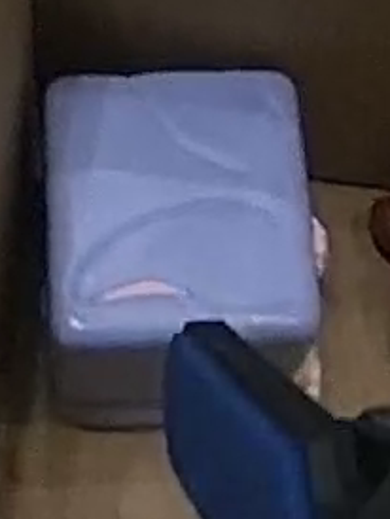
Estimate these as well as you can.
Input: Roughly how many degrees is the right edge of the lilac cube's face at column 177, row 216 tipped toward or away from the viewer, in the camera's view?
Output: 5 degrees away
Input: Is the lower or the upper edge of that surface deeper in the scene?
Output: upper
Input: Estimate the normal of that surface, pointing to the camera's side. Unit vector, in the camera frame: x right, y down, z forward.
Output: (0.10, -0.39, -0.92)
